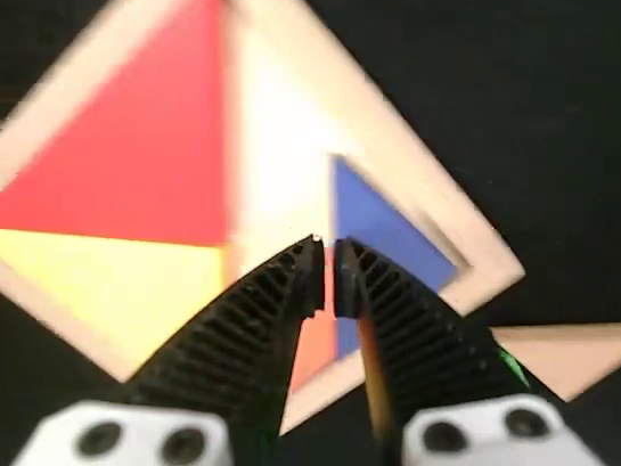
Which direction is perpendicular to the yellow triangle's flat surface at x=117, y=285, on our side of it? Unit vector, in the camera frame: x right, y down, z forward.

x=-0.10, y=0.46, z=-0.88

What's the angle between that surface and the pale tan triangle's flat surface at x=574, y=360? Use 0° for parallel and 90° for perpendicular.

2°

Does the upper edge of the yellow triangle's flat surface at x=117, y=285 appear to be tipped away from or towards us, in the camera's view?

Towards

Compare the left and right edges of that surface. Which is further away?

Left

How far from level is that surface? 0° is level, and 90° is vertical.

1°

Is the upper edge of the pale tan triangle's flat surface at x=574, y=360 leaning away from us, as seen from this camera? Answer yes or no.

No

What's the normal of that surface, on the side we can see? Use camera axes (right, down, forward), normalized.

x=-0.13, y=0.49, z=-0.86

